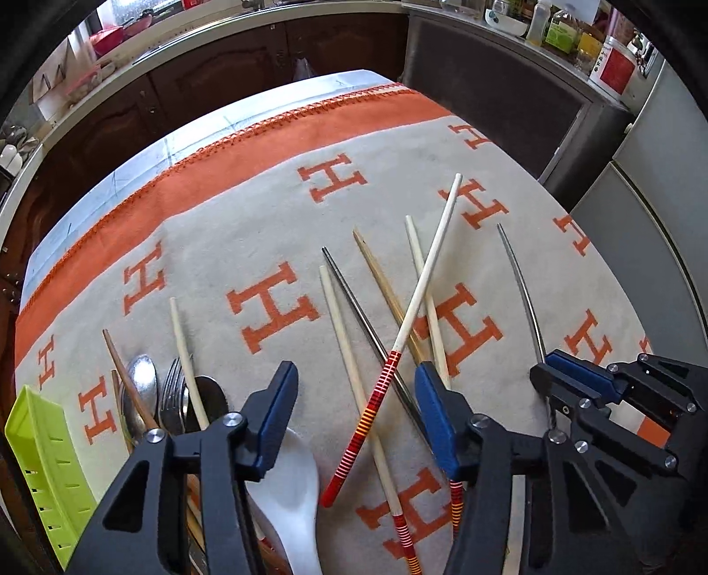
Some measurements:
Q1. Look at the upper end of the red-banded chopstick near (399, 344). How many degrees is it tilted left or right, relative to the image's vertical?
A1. Right by 22 degrees.

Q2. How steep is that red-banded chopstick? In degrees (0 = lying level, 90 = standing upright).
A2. 2 degrees.

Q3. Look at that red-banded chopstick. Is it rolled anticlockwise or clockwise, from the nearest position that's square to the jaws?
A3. Clockwise.

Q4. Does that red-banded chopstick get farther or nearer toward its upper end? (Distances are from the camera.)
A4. Farther.

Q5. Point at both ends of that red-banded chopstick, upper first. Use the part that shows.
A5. (458, 173) and (323, 506)

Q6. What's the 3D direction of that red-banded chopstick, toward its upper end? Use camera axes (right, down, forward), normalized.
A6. (0.41, -0.81, 0.42)

